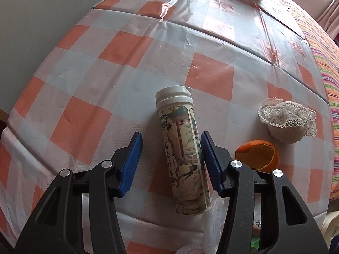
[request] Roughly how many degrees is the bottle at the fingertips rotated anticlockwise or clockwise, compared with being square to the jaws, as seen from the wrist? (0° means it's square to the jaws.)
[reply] 12° anticlockwise
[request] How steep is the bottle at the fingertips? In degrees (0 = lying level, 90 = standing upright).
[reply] 1°
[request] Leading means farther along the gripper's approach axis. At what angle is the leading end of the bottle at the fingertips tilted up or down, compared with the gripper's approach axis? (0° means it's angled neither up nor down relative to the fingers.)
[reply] 51° up
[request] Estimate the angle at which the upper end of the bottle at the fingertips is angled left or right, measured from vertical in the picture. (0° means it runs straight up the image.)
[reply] 10° left
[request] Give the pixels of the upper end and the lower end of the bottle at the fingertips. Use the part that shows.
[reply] (170,86) and (194,214)
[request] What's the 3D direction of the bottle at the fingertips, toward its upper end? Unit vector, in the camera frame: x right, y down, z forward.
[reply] [-0.16, -0.96, 0.23]
